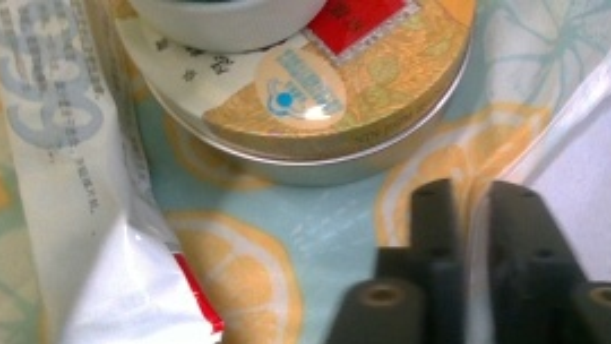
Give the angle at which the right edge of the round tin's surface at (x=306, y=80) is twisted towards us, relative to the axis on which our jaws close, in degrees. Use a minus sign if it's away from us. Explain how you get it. Normal (right, down, forward): (-0.17, -0.39, -0.90)
Line between the fingertips: (0.97, -0.02, -0.25)
Result: -4
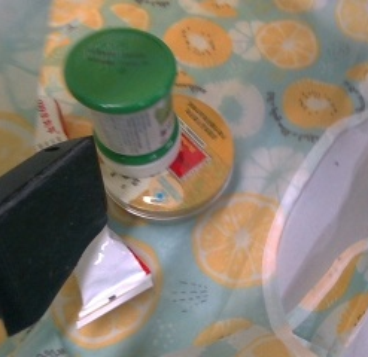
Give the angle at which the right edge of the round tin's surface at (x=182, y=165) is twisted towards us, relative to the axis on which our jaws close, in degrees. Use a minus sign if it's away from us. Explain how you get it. Normal (right, down, forward): (-0.03, -0.40, -0.91)
Line between the fingertips: (0.98, 0.00, -0.17)
Result: -7
